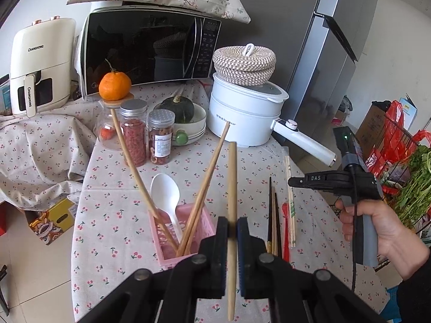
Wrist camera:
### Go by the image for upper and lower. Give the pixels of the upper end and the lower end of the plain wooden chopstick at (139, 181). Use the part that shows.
(111, 108) and (177, 250)

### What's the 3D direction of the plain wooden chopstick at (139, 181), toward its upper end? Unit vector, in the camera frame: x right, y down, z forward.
[-0.19, -0.87, -0.46]

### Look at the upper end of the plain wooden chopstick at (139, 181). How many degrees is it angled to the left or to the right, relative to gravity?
17 degrees to the left

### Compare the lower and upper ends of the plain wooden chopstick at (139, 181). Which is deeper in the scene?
The lower end

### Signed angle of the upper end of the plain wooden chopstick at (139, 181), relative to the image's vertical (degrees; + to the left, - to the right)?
25

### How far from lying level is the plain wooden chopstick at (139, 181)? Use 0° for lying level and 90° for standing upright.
66 degrees

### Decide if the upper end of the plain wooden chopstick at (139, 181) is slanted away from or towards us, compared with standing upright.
Away from us

